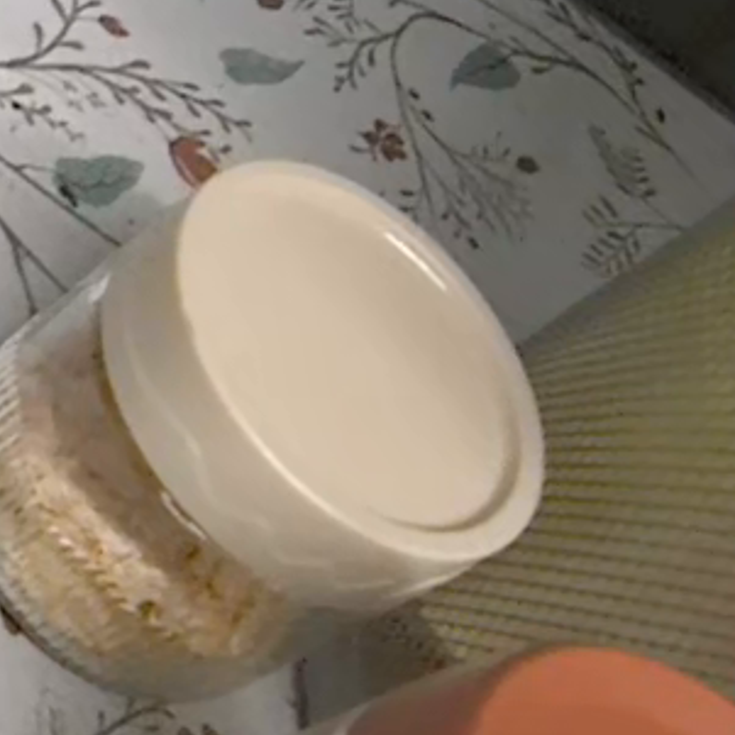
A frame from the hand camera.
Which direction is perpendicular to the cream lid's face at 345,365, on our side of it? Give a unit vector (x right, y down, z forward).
(0.70, -0.45, -0.56)
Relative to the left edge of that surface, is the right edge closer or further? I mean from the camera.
Further.
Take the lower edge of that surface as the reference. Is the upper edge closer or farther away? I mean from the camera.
Farther away.
